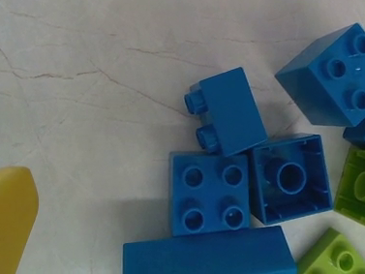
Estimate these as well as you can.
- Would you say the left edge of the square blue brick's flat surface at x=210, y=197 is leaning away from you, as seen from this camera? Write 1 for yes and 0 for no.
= 0
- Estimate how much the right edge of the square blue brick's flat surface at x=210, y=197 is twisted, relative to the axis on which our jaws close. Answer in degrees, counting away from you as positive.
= 11
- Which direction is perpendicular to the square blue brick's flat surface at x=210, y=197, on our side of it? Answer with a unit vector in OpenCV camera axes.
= [0.08, 0.06, -0.99]
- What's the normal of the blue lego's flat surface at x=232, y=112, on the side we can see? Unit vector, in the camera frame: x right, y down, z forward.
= [0.06, 0.04, -1.00]
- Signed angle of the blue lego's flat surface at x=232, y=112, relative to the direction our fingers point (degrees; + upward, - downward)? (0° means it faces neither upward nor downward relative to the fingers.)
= 37
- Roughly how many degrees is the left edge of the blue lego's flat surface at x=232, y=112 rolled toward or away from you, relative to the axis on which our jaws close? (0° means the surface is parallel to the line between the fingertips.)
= toward me by 9 degrees
